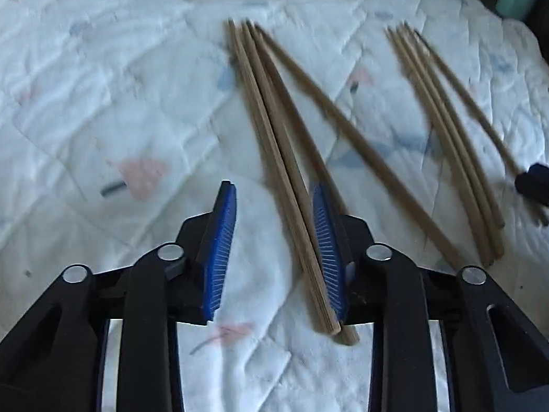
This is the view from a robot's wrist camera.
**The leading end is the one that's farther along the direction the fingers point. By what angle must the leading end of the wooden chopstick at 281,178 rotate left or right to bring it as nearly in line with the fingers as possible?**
turn it right by 18°

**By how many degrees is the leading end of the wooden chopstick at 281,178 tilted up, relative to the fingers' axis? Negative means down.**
35

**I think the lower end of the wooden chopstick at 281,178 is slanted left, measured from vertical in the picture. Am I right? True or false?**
false

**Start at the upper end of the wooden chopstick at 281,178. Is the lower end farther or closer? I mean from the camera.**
closer

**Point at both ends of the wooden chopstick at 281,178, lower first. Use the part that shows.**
333,334 and 231,19

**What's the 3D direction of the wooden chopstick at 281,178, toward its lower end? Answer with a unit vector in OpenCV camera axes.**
(0.27, 0.89, -0.37)

